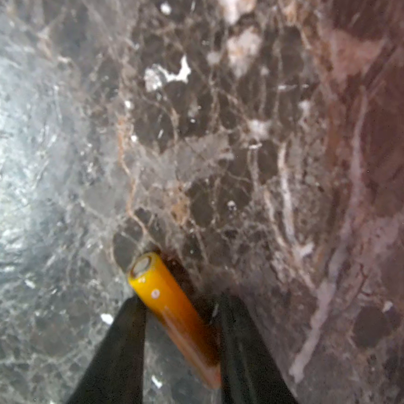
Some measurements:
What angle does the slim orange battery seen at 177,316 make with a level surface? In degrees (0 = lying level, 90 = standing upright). 7 deg
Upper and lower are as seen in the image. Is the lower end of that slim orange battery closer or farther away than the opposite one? farther away
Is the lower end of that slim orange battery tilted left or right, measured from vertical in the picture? right
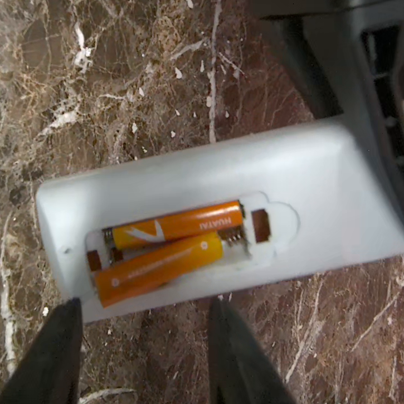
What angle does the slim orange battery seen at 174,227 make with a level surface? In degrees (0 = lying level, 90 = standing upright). 24 deg
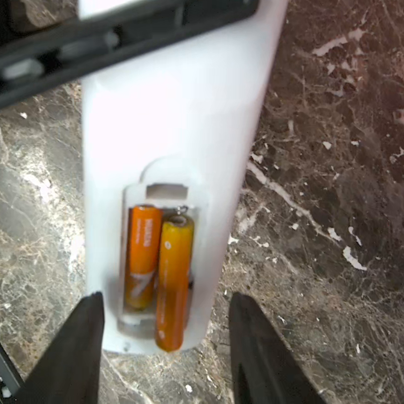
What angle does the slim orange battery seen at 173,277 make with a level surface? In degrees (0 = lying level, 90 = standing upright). 17 deg
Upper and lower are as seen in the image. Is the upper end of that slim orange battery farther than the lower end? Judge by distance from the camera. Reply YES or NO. NO
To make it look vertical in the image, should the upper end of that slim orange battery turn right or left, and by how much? turn it left by 4 deg
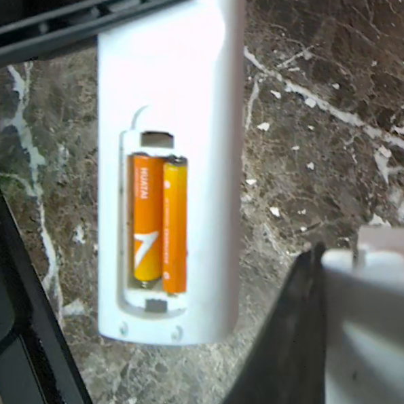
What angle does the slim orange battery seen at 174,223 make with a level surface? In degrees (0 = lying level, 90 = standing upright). 31 deg
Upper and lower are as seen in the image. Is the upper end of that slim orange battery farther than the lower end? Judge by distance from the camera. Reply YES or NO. NO
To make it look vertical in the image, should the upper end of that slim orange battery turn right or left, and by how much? 0 deg
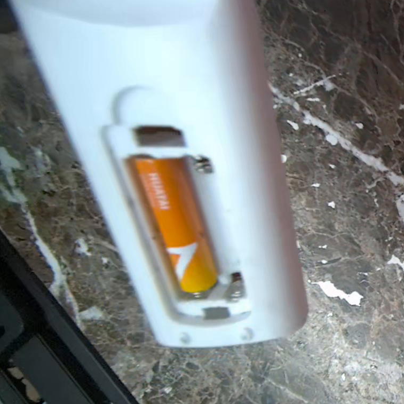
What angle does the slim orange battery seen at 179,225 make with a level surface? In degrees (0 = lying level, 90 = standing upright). 31 deg
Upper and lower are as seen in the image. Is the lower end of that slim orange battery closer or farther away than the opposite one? farther away
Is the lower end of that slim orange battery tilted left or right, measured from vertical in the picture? right
